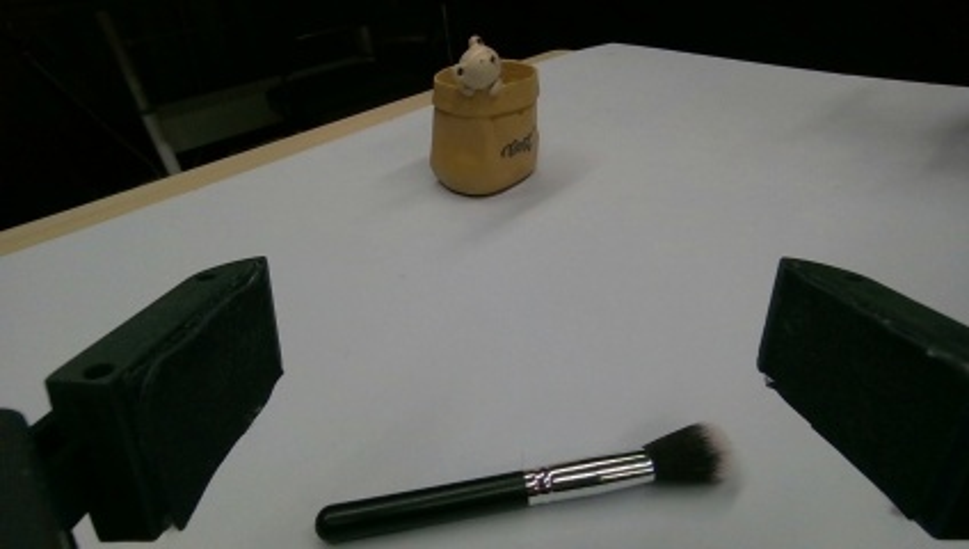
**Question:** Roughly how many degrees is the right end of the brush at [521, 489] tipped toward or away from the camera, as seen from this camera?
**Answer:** 7° away from the camera

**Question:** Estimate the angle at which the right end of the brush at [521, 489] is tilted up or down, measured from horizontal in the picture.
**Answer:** 10° up

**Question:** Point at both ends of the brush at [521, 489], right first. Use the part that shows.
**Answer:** [726, 451] and [316, 526]

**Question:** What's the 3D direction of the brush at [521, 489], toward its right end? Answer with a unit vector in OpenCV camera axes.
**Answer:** (0.99, -0.14, 0.10)

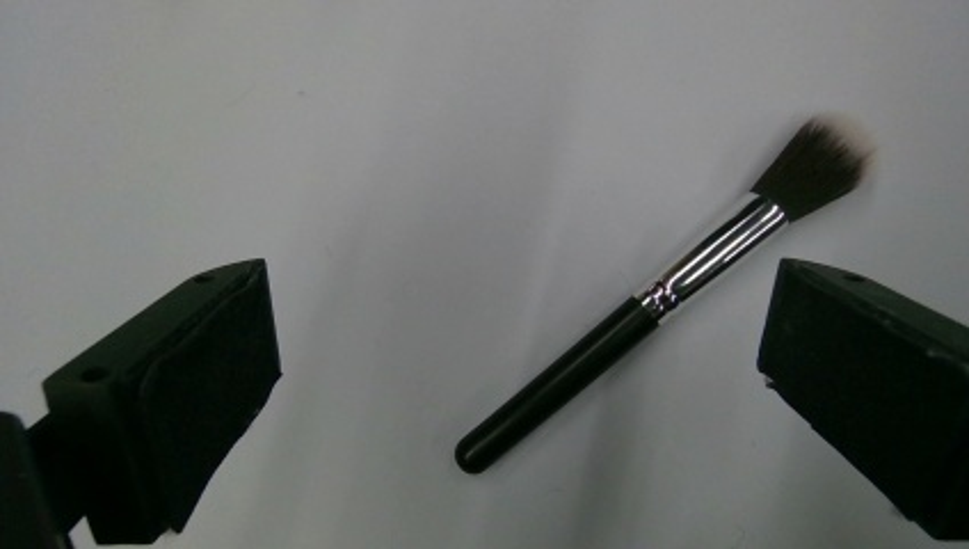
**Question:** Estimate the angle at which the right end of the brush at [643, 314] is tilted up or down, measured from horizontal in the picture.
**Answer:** 40° up

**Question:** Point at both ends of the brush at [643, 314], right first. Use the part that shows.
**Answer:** [861, 132] and [460, 465]

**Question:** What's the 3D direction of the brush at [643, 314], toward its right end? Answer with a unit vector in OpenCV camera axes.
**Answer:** (0.76, -0.65, -0.07)

